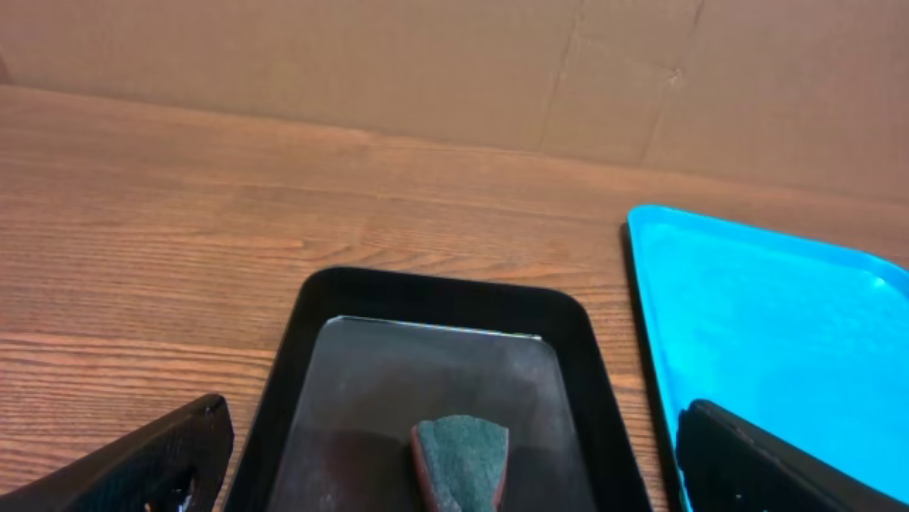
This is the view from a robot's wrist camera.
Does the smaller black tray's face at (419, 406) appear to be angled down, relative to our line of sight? no
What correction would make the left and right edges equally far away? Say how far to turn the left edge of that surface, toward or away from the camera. turn it 7° away from the camera
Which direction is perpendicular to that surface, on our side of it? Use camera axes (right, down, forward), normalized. x=0.16, y=-0.78, z=-0.60
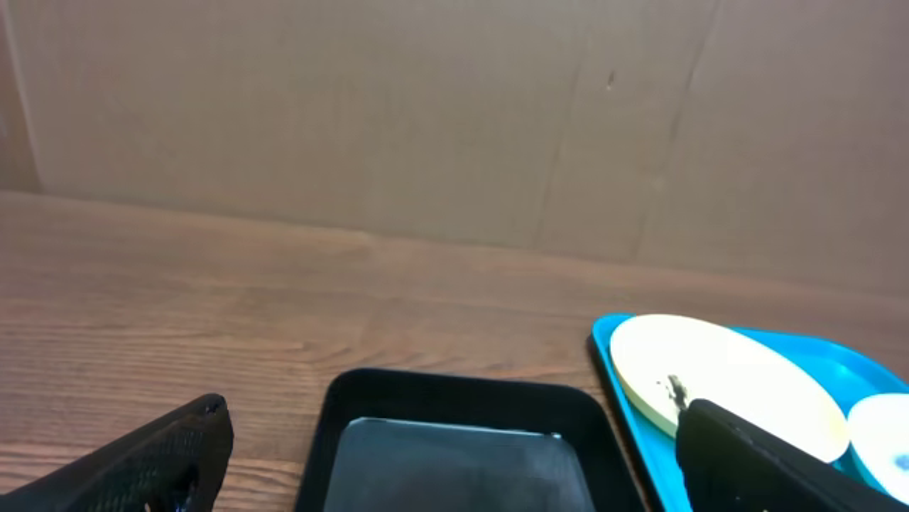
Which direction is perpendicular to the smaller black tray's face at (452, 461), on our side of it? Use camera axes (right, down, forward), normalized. x=0.14, y=-0.88, z=-0.46
